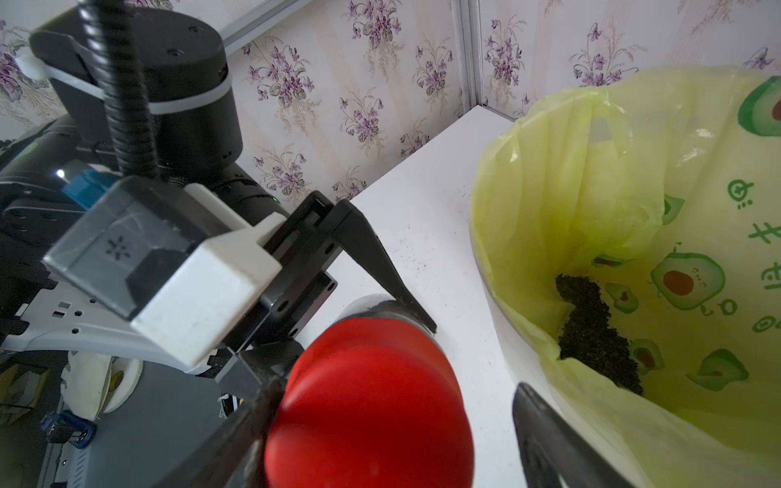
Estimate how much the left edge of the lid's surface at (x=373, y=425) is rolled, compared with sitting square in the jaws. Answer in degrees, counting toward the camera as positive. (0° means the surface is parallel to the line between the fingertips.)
3
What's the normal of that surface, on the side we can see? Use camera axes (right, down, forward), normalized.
[0.04, -0.14, -0.99]
